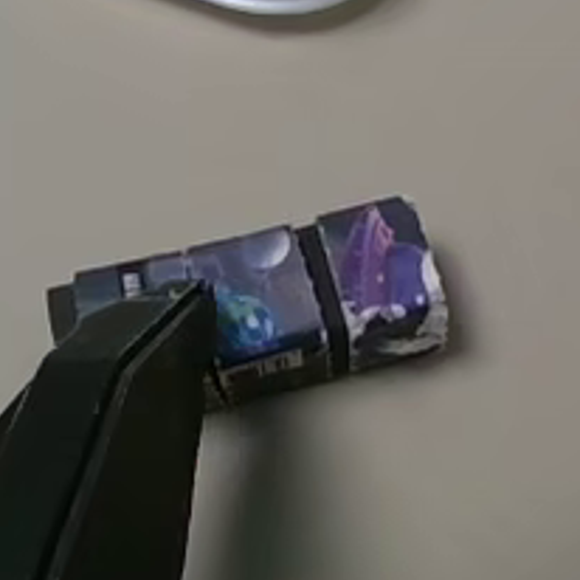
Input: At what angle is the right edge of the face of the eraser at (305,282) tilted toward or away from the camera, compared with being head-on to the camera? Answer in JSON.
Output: {"direction": "toward", "degrees": 2}
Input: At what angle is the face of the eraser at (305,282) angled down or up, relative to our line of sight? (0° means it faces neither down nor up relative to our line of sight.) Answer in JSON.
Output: {"direction": "up", "degrees": 24}
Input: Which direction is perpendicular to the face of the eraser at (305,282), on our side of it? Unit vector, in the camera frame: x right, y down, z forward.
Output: [-0.05, -0.39, -0.92]
